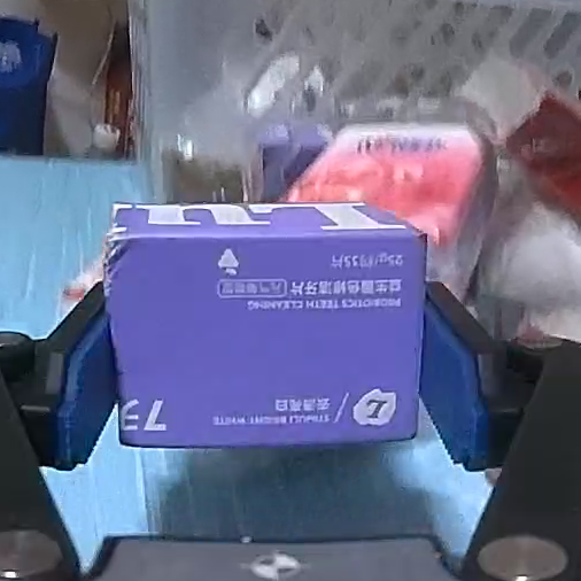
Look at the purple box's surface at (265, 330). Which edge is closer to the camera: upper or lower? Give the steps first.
Normal (right, down, forward): (0.10, 0.19, -0.98)
Result: upper
